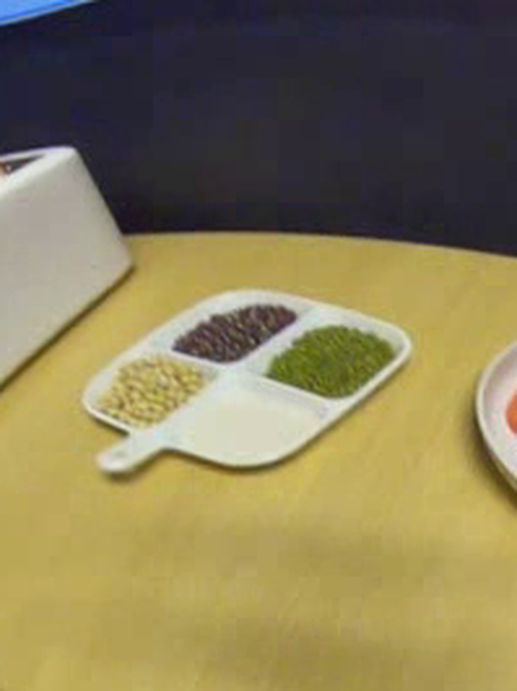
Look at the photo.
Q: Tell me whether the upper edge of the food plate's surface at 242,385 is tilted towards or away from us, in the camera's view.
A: Away.
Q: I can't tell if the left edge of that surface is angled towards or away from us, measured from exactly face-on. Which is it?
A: Away.
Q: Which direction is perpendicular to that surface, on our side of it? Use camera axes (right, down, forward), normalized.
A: [-0.21, -0.77, -0.60]
